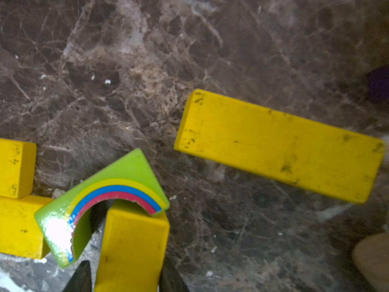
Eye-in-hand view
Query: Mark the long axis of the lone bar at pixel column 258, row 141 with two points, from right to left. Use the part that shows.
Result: column 381, row 179 and column 181, row 118
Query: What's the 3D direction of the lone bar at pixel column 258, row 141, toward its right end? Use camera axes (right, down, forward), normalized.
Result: [0.92, 0.30, 0.25]
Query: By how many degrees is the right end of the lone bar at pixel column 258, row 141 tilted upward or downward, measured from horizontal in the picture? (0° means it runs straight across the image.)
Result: downward by 17°
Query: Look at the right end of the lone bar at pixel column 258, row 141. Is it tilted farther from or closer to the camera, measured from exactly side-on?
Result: farther from the camera
